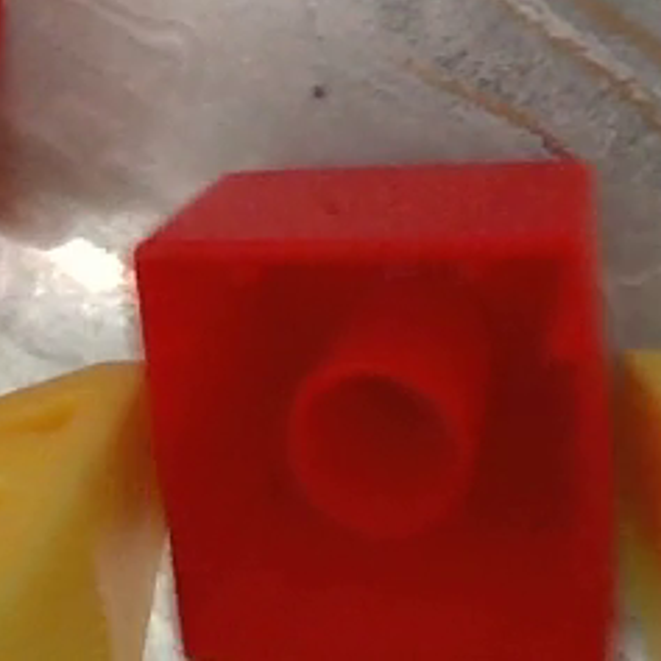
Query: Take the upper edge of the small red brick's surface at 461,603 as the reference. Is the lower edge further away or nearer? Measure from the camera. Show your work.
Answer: Normal (right, down, forward): x=-0.14, y=0.34, z=-0.93
Result: Further away.
